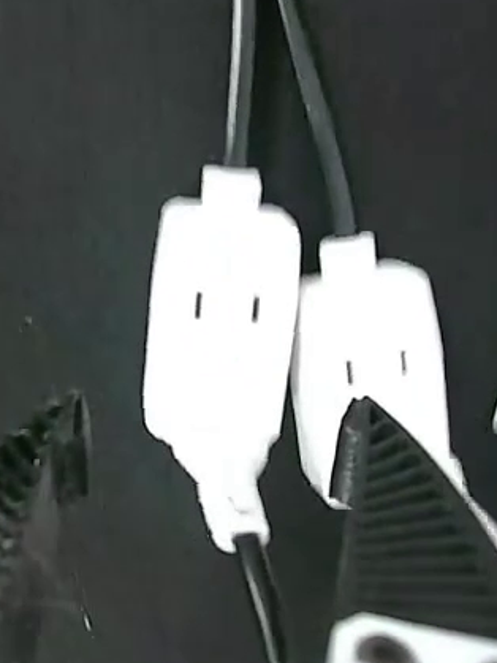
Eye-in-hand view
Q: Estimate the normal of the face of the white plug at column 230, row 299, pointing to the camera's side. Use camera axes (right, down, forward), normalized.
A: (0.11, -0.02, -0.99)
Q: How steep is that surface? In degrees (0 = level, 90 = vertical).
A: 18°
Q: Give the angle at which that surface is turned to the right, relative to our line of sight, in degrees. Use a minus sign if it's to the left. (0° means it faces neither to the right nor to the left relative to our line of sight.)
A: 5
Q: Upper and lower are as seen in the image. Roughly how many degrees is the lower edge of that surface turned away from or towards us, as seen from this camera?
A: towards us by 4°
